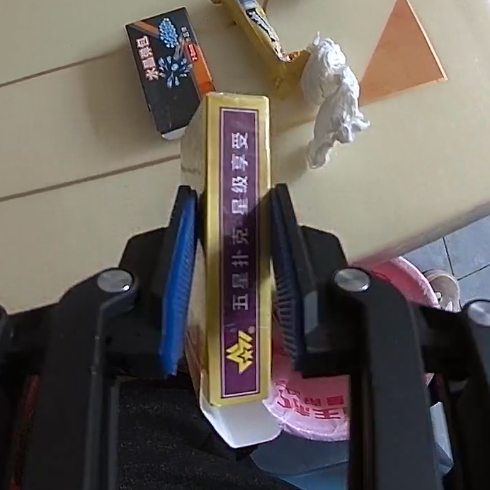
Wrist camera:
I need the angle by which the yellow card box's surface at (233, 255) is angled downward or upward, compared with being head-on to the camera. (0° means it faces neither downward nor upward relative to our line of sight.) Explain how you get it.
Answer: Normal (right, down, forward): [0.32, 0.04, -0.95]
Result: Downward by 4 degrees.
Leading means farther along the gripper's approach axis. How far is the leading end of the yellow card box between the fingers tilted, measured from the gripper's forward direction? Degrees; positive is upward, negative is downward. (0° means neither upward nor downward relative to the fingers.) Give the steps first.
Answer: Ends: upper (231, 93); lower (232, 406)
Axis, lower to upper (right, down, forward): [-0.01, -1.00, -0.04]
Fingers: [-0.03, -0.58, 0.82]
Result: 57
